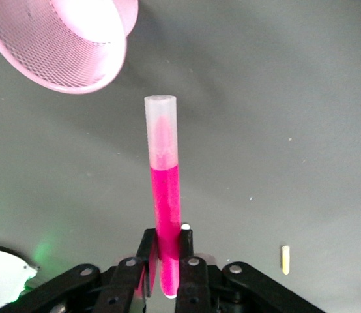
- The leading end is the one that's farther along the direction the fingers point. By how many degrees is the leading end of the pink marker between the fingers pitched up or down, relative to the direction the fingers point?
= 75° down.
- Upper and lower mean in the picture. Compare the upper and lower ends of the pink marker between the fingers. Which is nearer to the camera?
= Upper.
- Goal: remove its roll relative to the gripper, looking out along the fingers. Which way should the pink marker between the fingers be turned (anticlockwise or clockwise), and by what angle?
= Turn it 1° clockwise.
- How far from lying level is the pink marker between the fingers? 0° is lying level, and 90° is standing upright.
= 24°.
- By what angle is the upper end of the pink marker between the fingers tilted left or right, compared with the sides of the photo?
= 4° left.
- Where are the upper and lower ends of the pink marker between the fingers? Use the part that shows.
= 159,95 and 172,298
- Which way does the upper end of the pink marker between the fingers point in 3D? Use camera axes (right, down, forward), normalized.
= [-0.04, -0.94, -0.33]
